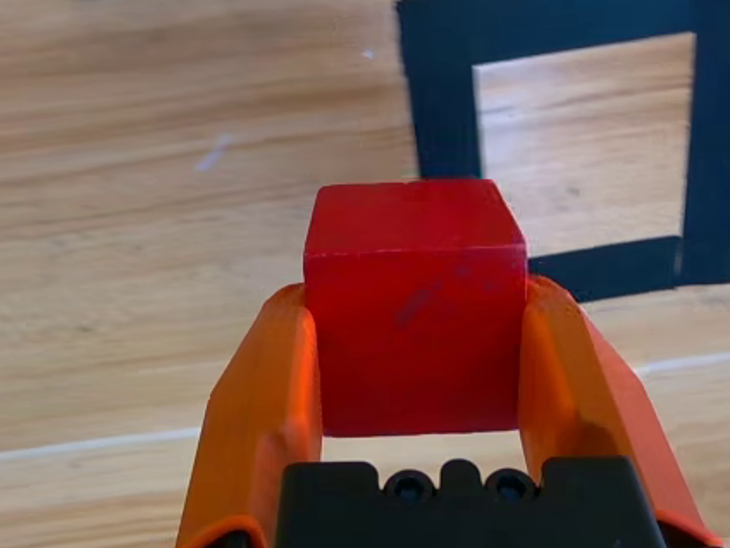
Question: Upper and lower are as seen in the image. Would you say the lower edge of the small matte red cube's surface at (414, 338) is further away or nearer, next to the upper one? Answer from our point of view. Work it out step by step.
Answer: Normal (right, down, forward): [-0.01, 0.40, -0.91]
Result: Further away

